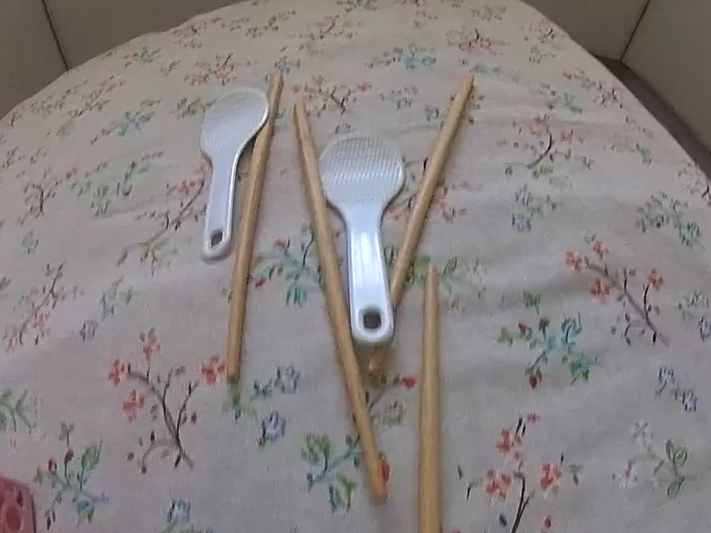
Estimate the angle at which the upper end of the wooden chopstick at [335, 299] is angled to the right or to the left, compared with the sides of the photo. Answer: 12° left
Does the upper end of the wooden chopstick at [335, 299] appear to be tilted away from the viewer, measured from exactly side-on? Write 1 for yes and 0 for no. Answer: 1
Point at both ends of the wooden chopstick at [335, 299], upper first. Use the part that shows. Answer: [299, 99] and [382, 501]
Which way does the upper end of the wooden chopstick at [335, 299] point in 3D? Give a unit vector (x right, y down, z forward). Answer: x=-0.19, y=-0.76, z=0.63
